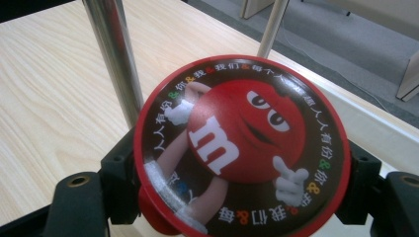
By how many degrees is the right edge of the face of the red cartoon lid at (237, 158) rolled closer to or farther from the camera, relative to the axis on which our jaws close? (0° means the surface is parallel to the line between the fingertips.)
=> farther from the camera by 4 degrees
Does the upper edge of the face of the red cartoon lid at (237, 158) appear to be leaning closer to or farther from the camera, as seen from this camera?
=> farther from the camera
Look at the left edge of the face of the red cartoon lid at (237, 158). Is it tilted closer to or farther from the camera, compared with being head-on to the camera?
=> closer to the camera
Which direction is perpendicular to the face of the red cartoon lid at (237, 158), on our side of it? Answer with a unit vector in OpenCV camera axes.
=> x=0.08, y=-0.47, z=-0.88
